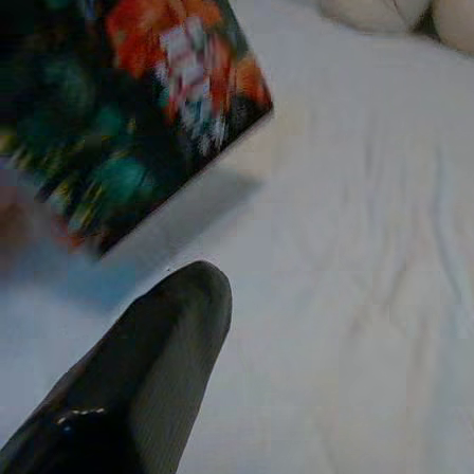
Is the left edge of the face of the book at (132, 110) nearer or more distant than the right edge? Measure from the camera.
Nearer.
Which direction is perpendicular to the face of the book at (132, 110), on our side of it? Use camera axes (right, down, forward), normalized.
[0.62, 0.10, -0.78]
